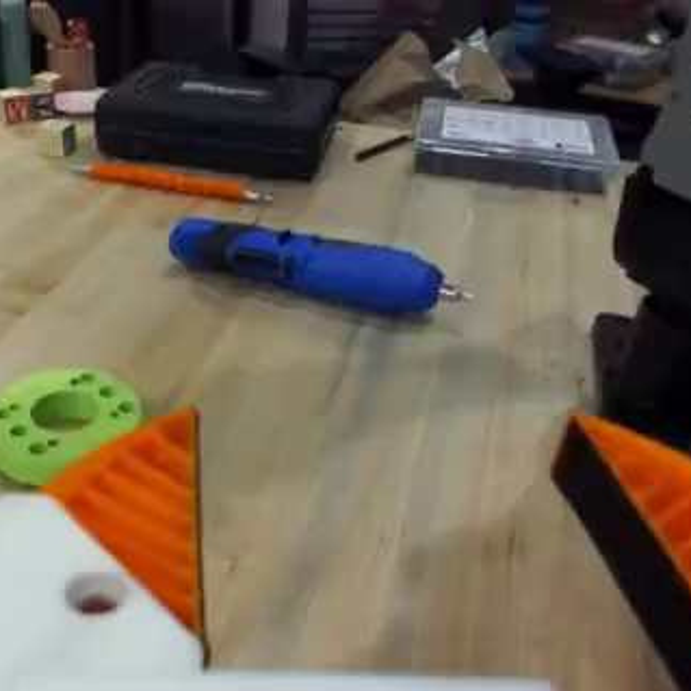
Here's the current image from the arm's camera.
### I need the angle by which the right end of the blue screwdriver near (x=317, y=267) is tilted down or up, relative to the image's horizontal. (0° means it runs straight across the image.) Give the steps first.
Ends: right (x=470, y=299); left (x=170, y=237)
Result: Down by 12°.

